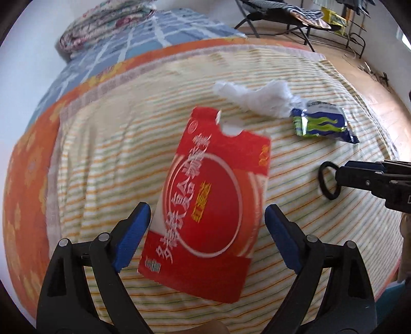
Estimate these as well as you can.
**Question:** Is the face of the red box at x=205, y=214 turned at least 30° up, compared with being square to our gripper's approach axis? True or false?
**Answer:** true

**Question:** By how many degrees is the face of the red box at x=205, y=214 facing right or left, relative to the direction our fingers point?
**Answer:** left by 4°

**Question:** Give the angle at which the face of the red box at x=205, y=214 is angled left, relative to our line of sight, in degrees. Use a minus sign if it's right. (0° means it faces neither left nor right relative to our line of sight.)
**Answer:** 2

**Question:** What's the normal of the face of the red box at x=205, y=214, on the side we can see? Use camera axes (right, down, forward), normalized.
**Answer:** x=-0.04, y=-0.38, z=-0.93

